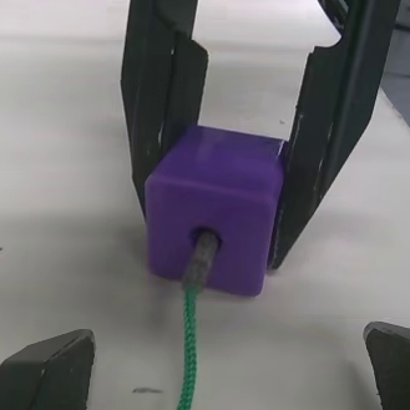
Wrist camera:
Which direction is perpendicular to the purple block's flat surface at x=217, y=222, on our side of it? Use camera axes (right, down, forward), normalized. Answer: [-0.21, 0.52, -0.83]
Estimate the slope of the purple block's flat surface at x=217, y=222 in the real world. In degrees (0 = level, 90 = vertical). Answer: 87°.
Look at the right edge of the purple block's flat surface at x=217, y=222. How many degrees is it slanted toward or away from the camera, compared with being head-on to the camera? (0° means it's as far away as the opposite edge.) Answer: 13° toward.
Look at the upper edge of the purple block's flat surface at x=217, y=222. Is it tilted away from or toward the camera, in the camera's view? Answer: Toward.
